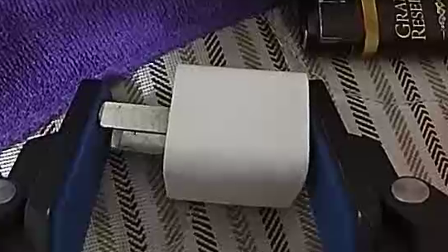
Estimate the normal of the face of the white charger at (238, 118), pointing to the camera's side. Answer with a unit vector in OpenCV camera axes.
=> [0.03, -0.29, -0.96]
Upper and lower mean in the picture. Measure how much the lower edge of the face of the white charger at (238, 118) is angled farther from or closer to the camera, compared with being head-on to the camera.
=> 18 deg closer
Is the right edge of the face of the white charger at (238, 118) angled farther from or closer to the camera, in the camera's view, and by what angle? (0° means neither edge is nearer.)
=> 3 deg farther
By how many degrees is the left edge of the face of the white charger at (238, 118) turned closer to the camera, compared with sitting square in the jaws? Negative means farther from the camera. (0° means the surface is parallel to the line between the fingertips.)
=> -1
